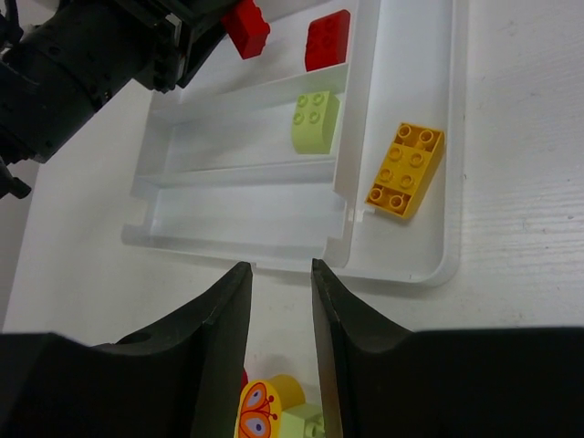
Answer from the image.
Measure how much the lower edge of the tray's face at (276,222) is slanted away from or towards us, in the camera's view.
15 degrees towards us
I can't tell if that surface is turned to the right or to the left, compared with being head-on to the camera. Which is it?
to the left
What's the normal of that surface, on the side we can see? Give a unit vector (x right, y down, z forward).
(-0.56, -0.22, -0.80)
